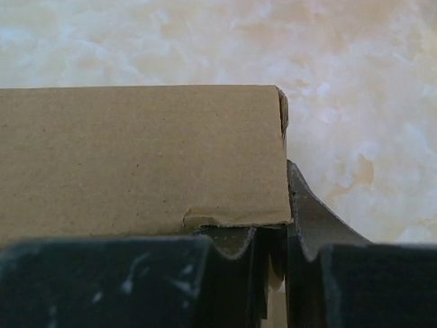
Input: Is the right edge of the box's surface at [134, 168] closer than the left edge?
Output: yes
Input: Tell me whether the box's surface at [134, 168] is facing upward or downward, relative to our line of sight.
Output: up
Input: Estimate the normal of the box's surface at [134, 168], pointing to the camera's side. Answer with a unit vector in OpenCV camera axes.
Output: [-0.13, -0.42, -0.90]
